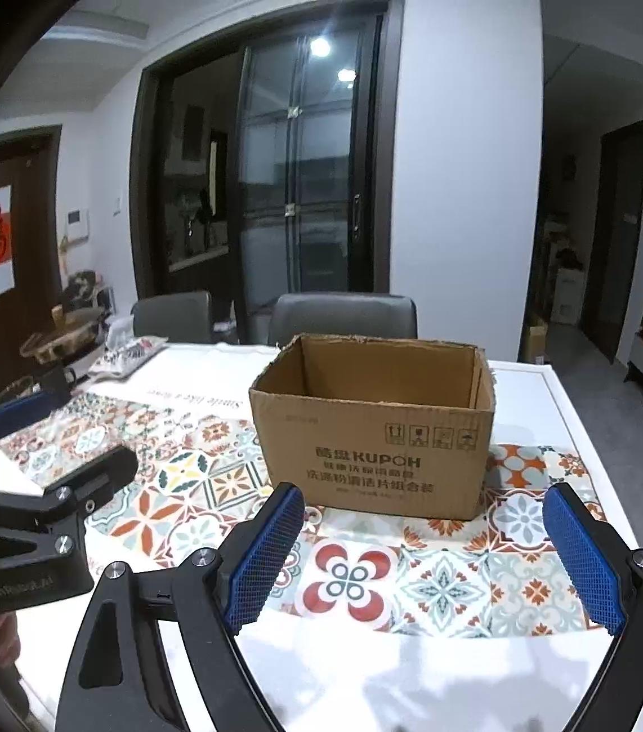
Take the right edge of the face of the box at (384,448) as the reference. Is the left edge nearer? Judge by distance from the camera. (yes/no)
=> no
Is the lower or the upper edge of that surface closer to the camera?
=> upper
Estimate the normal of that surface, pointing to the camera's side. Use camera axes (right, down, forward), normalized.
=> [-0.32, 0.46, -0.83]
